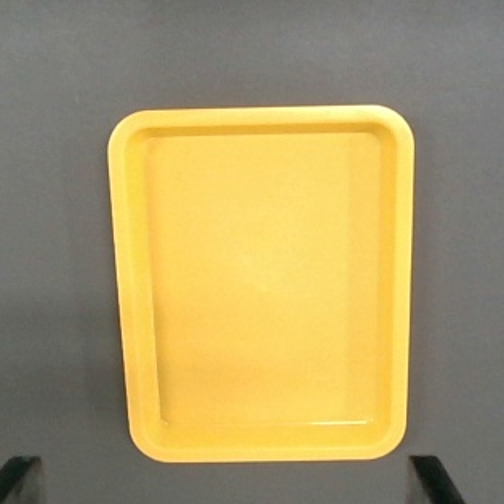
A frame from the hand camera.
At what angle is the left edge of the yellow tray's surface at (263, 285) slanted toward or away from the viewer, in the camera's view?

0 deg

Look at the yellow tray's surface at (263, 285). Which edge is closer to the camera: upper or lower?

Upper

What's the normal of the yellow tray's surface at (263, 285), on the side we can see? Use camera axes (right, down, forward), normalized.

[-0.02, 0.21, -0.98]

